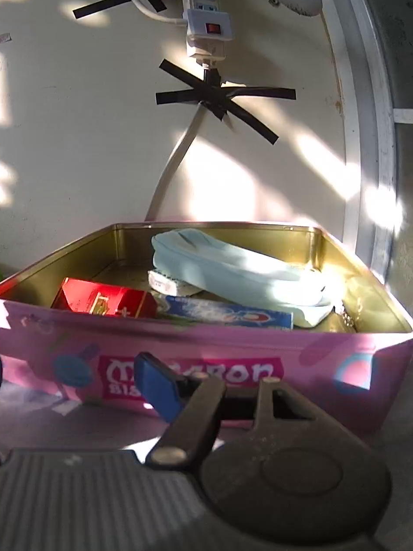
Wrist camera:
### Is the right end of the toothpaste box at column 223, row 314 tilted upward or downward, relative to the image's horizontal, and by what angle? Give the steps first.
Ends: right column 293, row 322; left column 152, row 305
Result: 7 degrees down

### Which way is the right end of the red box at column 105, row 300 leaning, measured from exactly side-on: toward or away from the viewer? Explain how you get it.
Ends: right column 156, row 308; left column 54, row 292
Axis, left to right (right, down, forward): (0.97, 0.10, -0.22)
Result: toward

